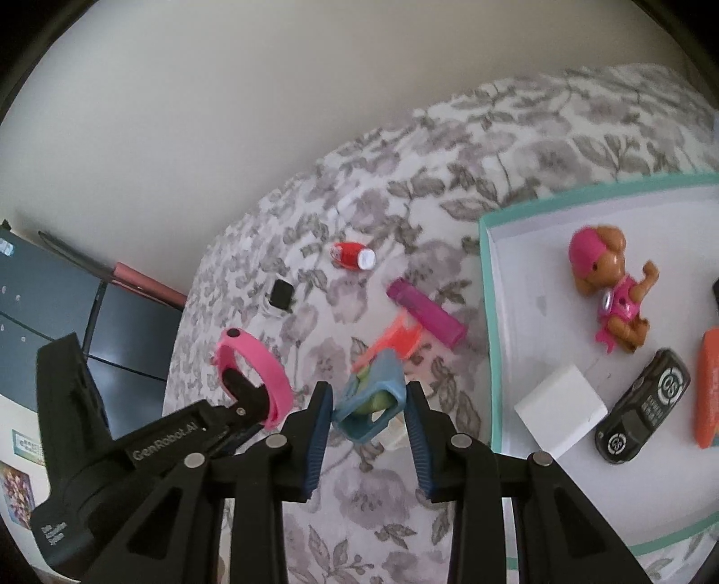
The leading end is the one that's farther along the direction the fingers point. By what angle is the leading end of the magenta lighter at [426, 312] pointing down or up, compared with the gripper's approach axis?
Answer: 25 deg up
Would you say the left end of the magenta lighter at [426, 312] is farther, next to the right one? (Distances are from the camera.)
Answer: yes
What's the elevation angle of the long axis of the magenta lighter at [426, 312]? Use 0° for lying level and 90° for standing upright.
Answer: 1 deg
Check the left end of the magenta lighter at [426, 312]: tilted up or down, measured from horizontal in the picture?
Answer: up
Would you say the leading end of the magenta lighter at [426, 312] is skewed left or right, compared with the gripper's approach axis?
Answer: left
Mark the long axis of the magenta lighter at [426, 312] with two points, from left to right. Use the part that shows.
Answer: [391, 283] and [460, 341]
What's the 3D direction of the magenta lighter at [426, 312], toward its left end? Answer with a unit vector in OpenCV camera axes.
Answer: x=-0.51, y=-0.49, z=0.71
